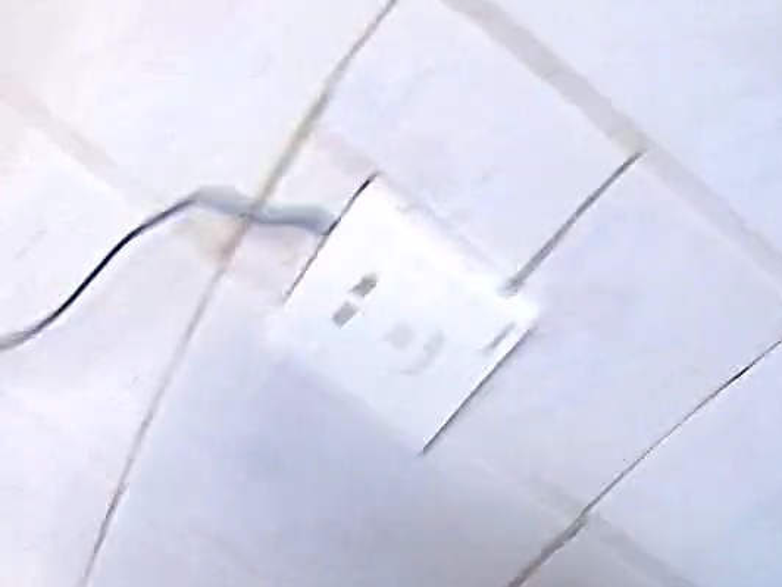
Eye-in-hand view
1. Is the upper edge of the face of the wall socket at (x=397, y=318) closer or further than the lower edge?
Closer.
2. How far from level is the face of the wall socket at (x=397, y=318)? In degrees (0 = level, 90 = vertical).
89 deg.
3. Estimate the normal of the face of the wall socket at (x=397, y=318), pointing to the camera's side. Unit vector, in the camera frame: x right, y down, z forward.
(-0.35, 0.49, -0.80)
